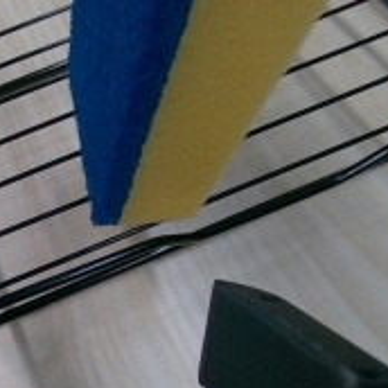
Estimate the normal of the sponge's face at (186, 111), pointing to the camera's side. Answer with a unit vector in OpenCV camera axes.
[0.18, 0.79, -0.58]
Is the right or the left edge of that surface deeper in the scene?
Right.
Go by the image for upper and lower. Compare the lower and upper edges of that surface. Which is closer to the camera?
Upper.
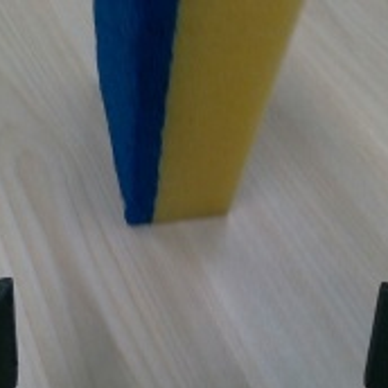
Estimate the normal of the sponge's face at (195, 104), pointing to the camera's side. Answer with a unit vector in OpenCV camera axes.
[0.17, 0.82, -0.55]
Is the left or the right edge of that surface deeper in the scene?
Right.
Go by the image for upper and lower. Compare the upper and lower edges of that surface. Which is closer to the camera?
Upper.
